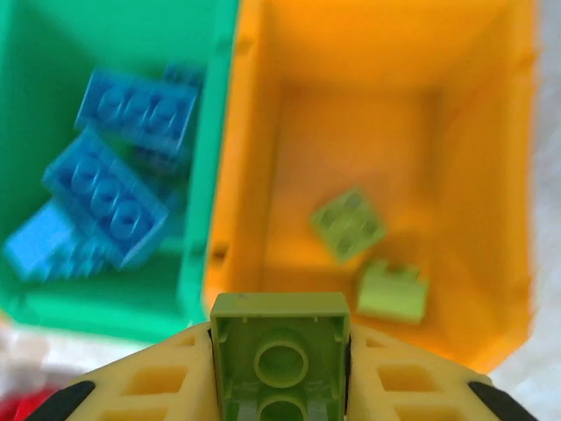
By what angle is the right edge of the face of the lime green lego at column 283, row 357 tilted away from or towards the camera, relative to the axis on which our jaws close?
1 degree towards the camera
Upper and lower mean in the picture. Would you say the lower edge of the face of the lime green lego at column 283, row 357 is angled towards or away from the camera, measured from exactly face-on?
away from the camera
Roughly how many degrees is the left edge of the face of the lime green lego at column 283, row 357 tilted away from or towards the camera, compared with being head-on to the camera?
0 degrees
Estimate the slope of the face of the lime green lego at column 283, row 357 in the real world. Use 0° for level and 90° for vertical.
16 degrees
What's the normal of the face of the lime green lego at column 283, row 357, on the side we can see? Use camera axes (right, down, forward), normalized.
x=-0.01, y=0.17, z=-0.99
